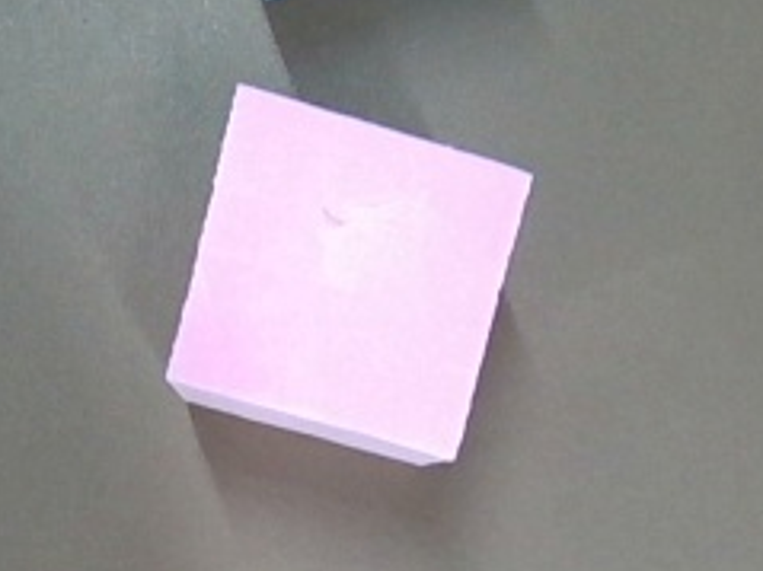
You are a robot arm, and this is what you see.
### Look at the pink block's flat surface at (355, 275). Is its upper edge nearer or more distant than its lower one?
More distant.

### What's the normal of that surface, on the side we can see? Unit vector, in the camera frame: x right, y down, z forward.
[0.07, -0.17, -0.98]

